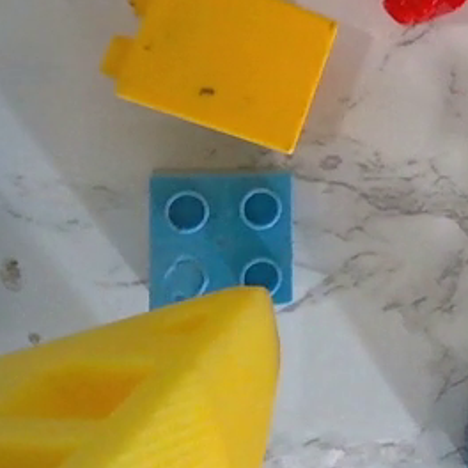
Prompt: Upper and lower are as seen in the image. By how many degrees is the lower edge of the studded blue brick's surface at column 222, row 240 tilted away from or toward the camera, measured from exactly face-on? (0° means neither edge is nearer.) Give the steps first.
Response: Normal (right, down, forward): x=0.09, y=0.18, z=-0.98
Result: 11 deg away.

